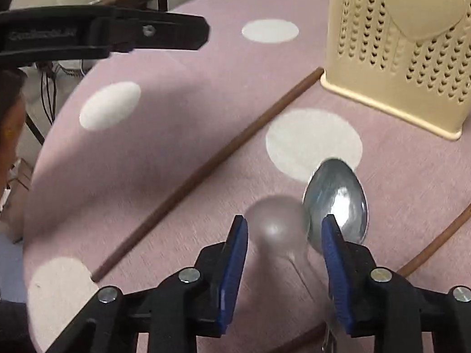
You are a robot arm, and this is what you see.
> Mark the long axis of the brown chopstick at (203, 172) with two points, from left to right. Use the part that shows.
(92, 280) and (323, 69)
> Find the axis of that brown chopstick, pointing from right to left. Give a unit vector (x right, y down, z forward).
[-0.67, 0.65, -0.36]
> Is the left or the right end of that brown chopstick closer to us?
left
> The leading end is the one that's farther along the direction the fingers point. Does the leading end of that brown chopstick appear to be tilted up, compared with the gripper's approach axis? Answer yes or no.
yes
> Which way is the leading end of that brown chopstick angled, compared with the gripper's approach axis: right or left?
right
